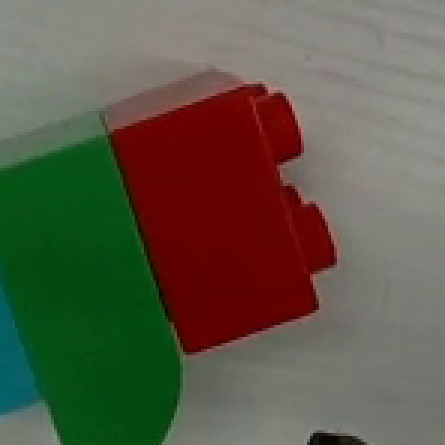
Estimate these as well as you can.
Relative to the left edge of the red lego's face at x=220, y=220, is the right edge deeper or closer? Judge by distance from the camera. deeper
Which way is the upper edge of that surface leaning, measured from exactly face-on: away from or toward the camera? toward the camera
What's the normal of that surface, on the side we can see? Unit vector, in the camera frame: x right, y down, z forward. x=0.15, y=0.16, z=-0.98
